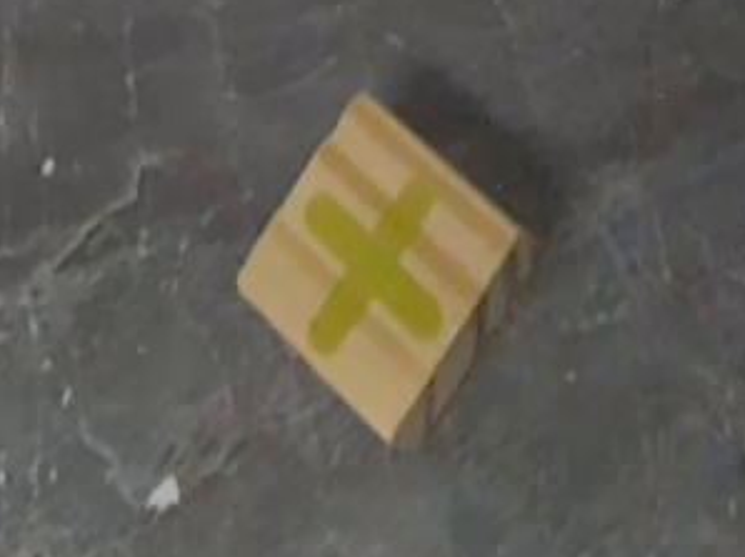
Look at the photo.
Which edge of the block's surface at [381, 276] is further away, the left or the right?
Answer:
the left edge
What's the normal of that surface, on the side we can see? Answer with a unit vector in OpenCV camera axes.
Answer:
[-0.30, -0.14, -0.94]
